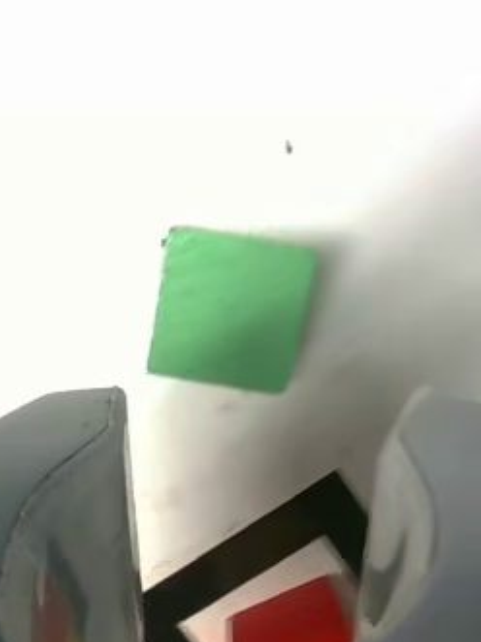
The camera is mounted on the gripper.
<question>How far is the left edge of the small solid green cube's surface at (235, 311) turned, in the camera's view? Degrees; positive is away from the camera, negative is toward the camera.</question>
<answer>-4</answer>
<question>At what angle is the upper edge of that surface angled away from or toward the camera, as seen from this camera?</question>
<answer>Toward by 4 degrees.</answer>
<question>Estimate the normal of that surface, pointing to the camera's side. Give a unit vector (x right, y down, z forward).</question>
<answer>(0.07, 0.09, -0.99)</answer>
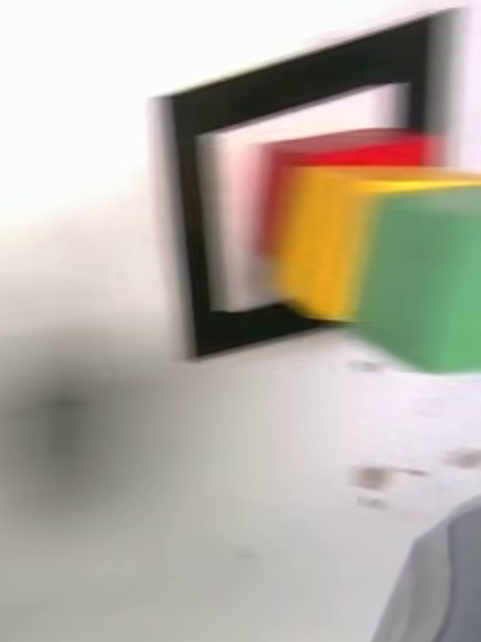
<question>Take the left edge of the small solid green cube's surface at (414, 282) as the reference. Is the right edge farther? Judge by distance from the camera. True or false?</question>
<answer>False.</answer>
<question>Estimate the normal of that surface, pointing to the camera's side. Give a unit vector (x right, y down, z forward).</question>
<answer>(-0.91, 0.10, -0.40)</answer>
